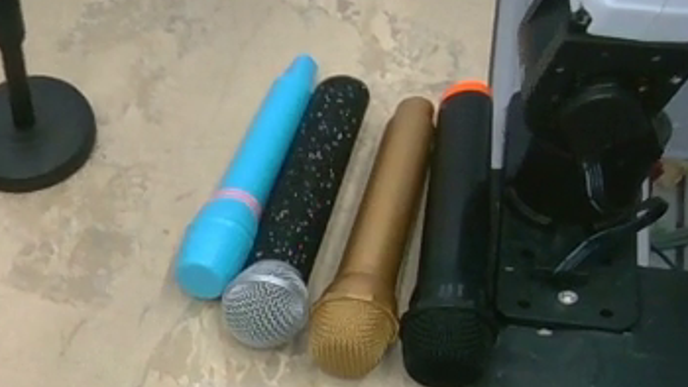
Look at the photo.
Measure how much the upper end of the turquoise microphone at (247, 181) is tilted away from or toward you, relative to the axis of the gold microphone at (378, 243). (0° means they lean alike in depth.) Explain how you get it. Ends: upper (307, 56); lower (193, 295)
Axis, lower to upper (right, down, forward): (0.20, -0.63, 0.75)
Other ends: upper (417, 98); lower (341, 377)
Other axis, lower to upper: (0.16, -0.63, 0.76)
Result: Toward me by 1°
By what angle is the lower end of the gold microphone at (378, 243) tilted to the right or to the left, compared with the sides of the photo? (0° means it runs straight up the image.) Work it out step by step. Ends: lower (341, 377); upper (417, 98)
Result: To the left by 15°
